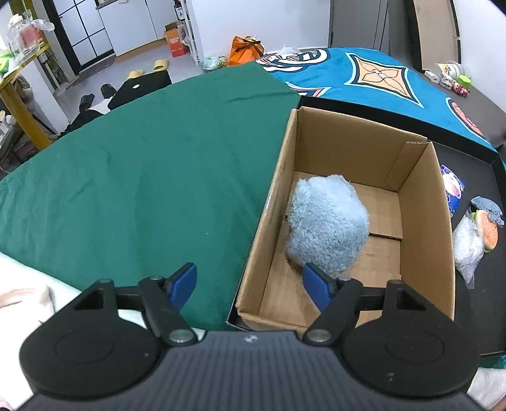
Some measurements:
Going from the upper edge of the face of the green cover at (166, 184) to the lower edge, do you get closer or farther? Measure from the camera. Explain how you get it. Normal (right, down, forward): [-0.10, -0.51, -0.85]
Result: Closer
